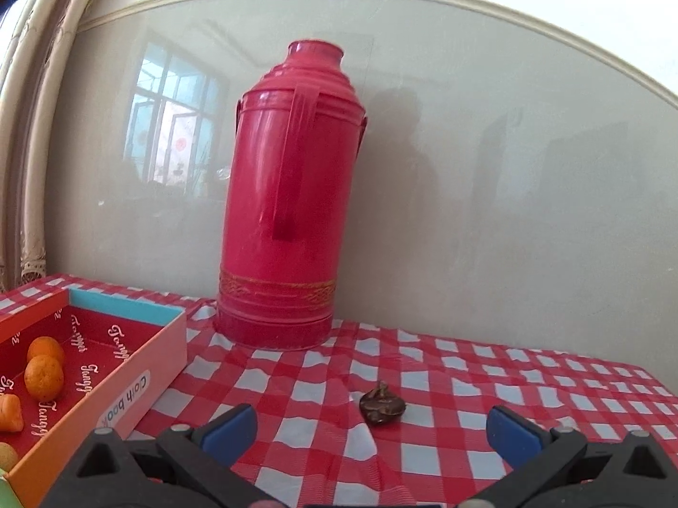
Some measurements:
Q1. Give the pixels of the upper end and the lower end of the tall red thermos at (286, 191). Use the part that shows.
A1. (317, 40) and (270, 348)

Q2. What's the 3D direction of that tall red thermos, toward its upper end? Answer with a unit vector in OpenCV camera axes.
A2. (0.15, -0.97, -0.20)

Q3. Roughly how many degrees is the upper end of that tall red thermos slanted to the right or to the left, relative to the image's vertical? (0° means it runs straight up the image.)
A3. 9 deg right

